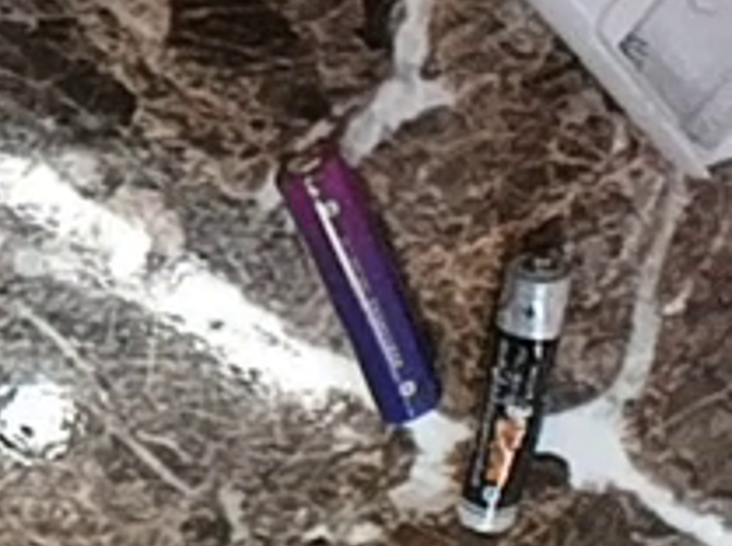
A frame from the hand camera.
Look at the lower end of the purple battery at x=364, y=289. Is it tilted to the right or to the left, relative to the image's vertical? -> Right.
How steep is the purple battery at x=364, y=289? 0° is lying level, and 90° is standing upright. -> 0°.
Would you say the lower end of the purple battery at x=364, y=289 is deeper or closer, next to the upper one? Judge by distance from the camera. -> Deeper.
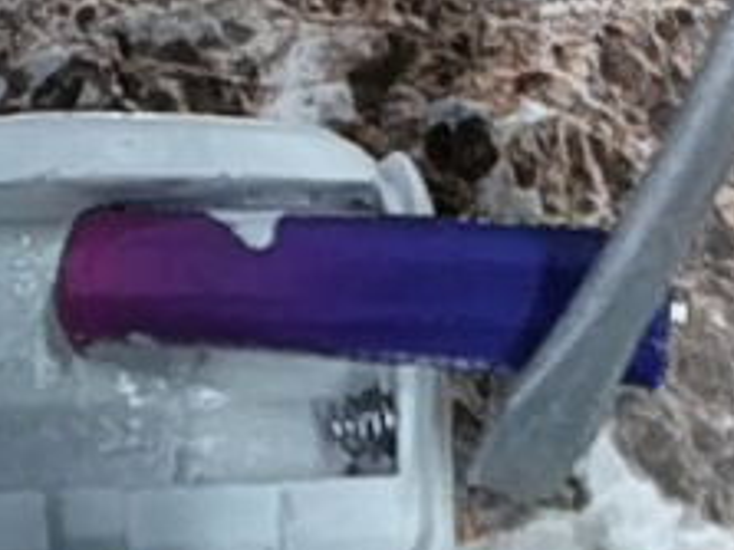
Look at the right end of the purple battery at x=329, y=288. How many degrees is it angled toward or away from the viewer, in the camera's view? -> Toward by 20°.
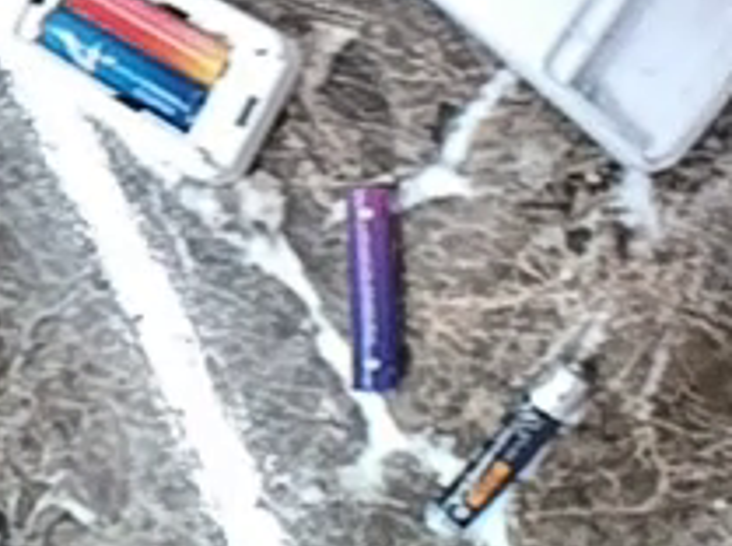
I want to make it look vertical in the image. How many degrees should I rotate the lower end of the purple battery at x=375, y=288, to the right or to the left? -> Turn it left by 3°.
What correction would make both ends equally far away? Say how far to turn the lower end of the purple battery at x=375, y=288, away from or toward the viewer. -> Turn it toward the viewer by 3°.
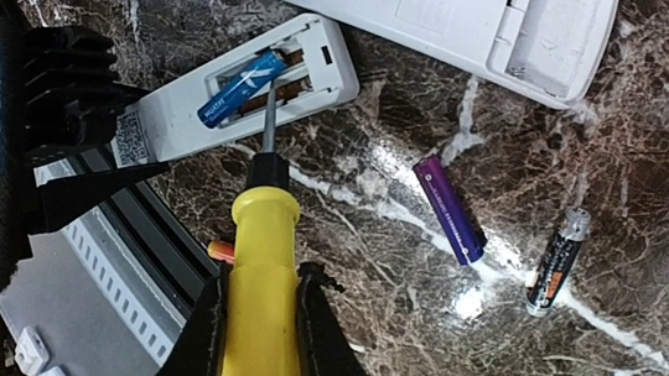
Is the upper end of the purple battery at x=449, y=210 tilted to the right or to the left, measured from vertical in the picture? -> Left.
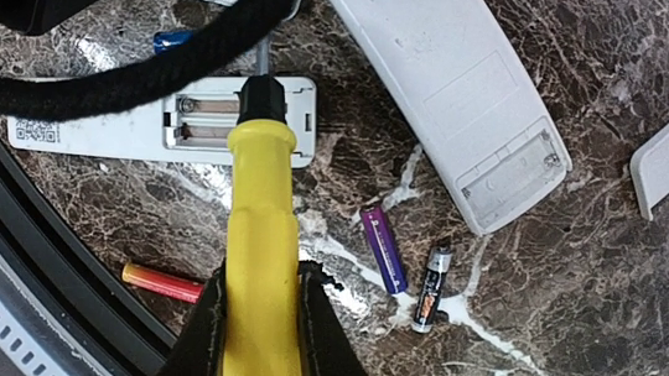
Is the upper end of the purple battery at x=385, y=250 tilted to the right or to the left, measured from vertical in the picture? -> Left.
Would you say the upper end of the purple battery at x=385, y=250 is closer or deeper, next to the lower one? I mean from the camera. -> Closer.
